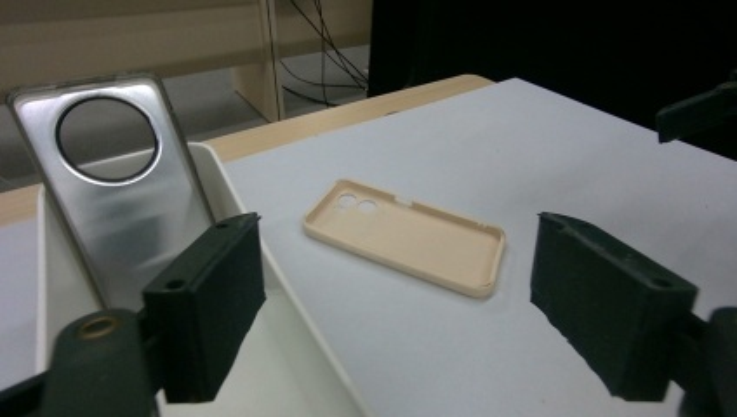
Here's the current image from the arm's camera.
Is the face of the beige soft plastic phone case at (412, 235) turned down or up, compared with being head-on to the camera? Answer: Up
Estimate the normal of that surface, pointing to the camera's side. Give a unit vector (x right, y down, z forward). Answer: (0.06, -0.77, -0.63)
